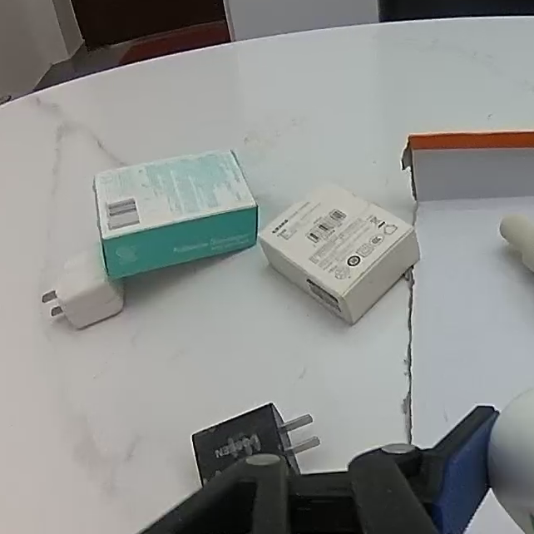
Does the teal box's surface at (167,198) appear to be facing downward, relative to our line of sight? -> nope
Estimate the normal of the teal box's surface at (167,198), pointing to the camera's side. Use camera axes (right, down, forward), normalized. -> (0.00, -0.76, -0.65)
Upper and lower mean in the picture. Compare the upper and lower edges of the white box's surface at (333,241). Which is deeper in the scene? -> the upper edge
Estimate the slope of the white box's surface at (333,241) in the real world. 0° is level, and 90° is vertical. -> 3 degrees
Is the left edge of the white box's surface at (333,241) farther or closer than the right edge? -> farther
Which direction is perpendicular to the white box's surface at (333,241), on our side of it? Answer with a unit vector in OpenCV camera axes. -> (-0.32, -0.64, -0.69)
